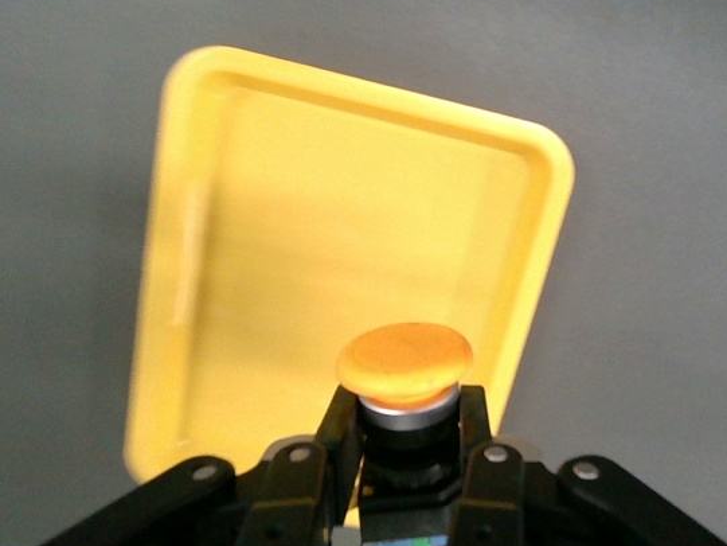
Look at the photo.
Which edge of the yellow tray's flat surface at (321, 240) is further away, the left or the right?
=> Left
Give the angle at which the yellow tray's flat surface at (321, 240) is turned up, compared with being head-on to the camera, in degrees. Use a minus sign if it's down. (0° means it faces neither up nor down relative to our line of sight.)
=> -15
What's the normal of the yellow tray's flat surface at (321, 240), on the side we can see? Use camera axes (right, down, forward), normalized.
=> [-0.08, 0.32, -0.94]
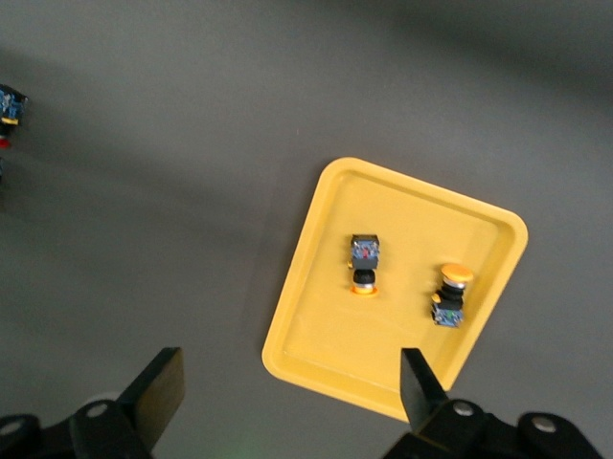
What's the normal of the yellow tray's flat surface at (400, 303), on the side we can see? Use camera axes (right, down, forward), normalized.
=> [-0.11, 0.27, -0.96]
